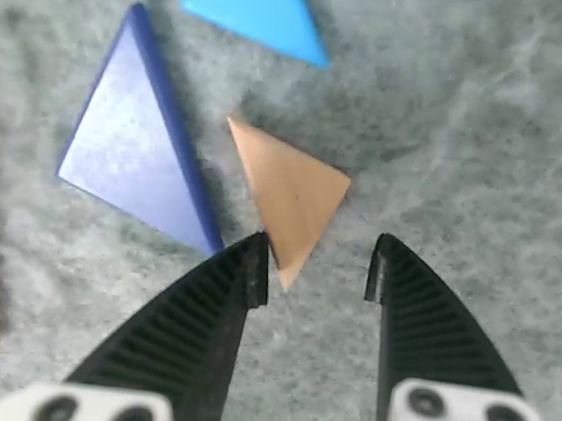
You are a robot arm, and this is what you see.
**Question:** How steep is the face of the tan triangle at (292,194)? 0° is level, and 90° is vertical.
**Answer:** 4°

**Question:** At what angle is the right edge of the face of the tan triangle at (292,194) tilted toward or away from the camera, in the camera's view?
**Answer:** toward by 2°

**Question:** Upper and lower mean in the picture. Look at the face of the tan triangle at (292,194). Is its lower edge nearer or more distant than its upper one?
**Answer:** more distant

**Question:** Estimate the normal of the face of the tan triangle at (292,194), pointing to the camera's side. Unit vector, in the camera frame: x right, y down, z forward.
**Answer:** [-0.06, 0.44, -0.90]

